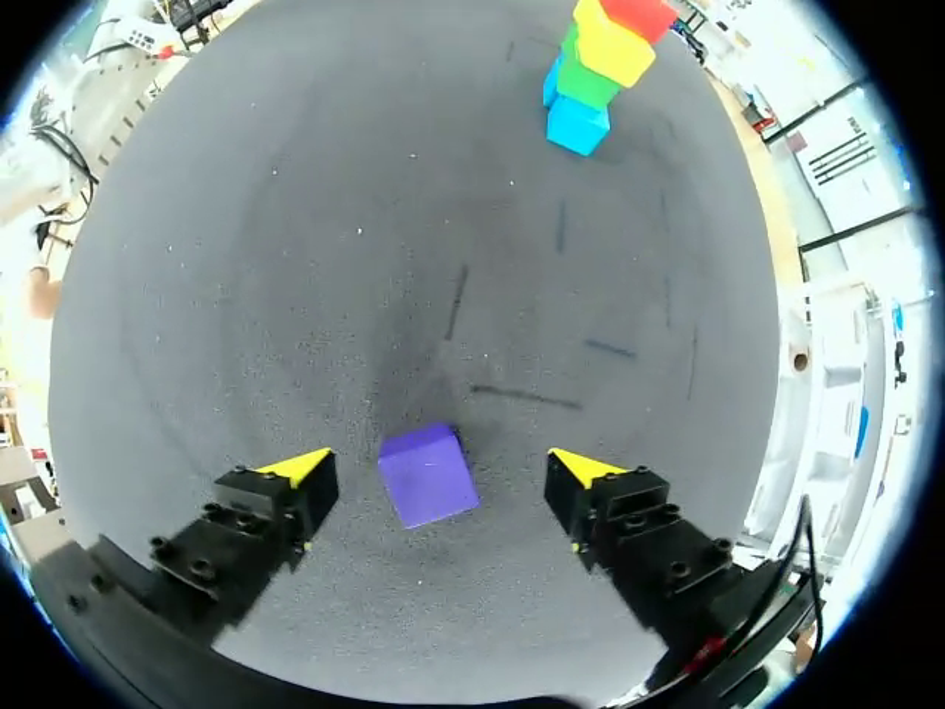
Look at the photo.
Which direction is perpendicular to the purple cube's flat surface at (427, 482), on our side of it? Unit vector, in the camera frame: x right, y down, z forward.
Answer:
[0.20, -0.06, -0.98]
